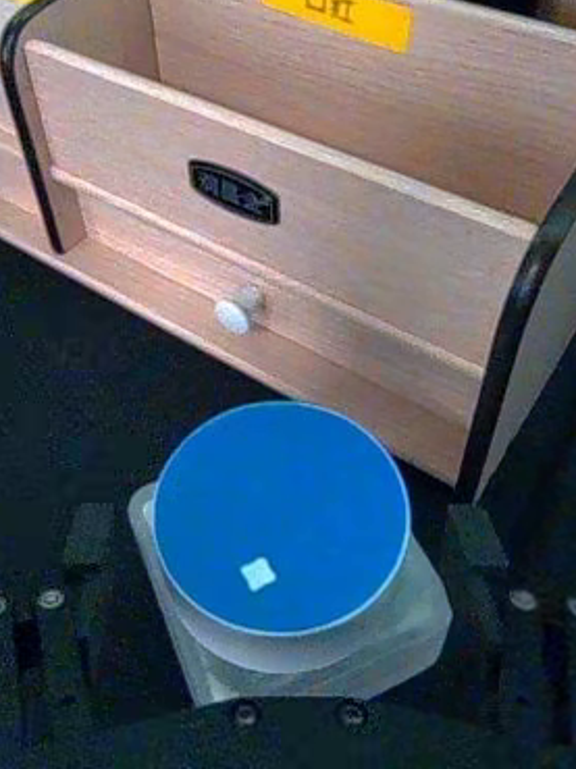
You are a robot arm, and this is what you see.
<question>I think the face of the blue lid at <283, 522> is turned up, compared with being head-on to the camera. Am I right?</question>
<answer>yes</answer>
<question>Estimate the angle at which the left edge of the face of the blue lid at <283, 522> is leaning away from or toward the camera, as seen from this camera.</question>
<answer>away by 1 degree</answer>
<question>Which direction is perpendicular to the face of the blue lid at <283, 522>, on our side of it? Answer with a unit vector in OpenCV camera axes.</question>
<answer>[-0.01, -0.61, -0.79]</answer>
